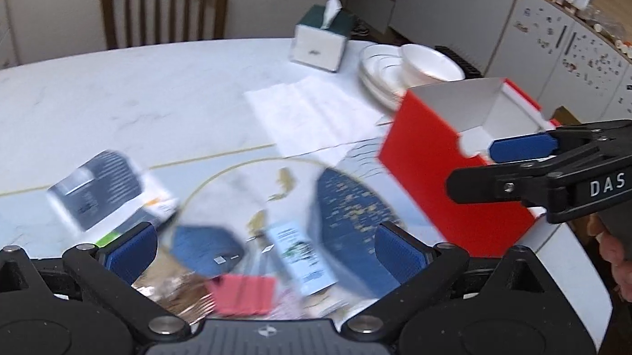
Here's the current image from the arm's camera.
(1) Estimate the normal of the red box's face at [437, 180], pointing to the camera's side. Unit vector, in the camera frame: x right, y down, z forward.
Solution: [-0.84, 0.23, -0.50]
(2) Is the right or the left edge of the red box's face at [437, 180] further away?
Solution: Left.
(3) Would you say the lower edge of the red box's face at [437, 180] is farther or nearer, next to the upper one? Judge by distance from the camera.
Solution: Farther.
